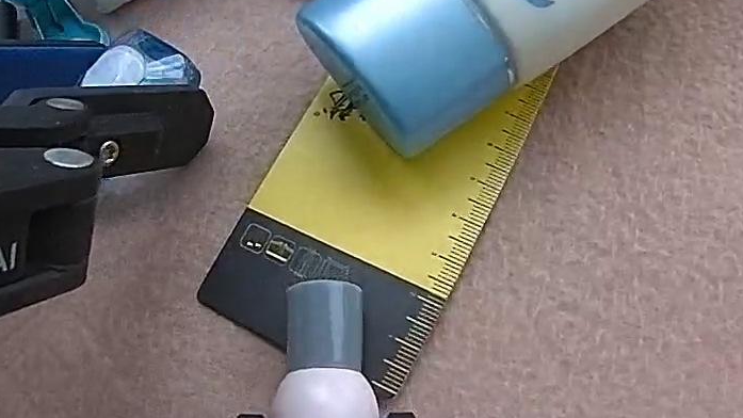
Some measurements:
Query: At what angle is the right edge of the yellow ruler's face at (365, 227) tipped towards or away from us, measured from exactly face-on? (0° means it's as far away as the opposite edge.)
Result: 6 degrees towards us
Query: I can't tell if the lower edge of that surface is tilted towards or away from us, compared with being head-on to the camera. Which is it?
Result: towards us
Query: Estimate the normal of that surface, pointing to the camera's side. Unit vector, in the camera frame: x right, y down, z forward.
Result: [-0.09, -0.42, -0.90]
